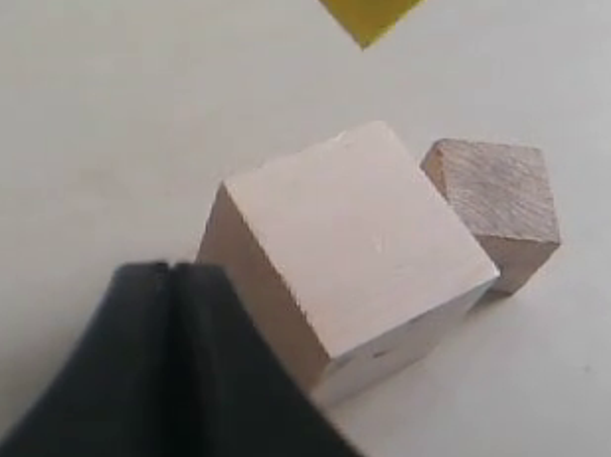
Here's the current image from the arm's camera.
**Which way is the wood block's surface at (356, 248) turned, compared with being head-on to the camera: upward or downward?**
up

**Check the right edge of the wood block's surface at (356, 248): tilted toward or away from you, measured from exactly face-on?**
away

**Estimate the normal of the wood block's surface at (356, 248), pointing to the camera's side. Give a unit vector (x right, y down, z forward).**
(0.24, -0.47, -0.85)

